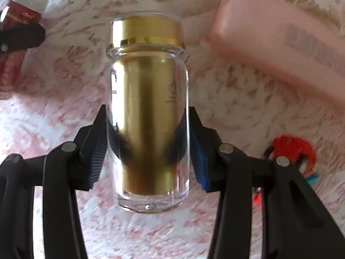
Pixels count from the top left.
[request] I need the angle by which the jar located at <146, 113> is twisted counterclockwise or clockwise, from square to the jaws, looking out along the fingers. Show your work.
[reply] Ends: upper <142, 12>; lower <151, 213>
Axis, lower to upper (right, down, forward): [-0.04, -0.98, -0.21]
Fingers: [-0.12, -0.56, 0.82]
Result: 3° CCW
